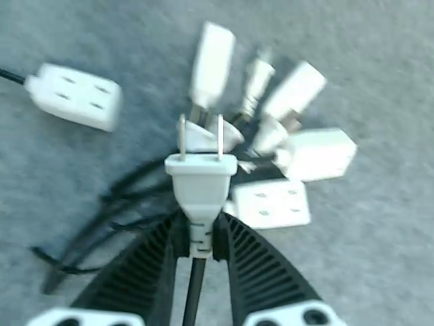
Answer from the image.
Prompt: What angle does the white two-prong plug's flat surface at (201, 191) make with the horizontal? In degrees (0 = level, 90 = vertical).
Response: 36°.

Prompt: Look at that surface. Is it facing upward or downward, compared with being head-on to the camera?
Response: Down.

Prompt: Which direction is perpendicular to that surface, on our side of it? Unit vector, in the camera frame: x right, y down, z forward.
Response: x=0.02, y=0.45, z=-0.90

